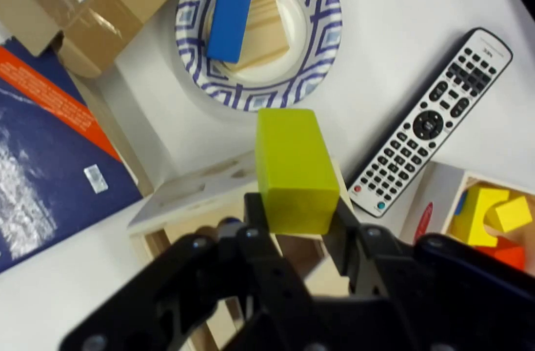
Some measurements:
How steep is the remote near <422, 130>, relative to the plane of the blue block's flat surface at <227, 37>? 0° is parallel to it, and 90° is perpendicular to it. 4 deg
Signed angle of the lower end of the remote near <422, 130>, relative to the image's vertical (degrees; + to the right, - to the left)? -38
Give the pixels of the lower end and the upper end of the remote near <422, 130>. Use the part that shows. <361, 208> and <496, 34>
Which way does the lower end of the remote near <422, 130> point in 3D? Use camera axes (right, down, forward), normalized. (-0.56, 0.82, 0.14)
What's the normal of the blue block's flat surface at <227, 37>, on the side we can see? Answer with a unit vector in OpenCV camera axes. (-0.04, 0.22, -0.97)
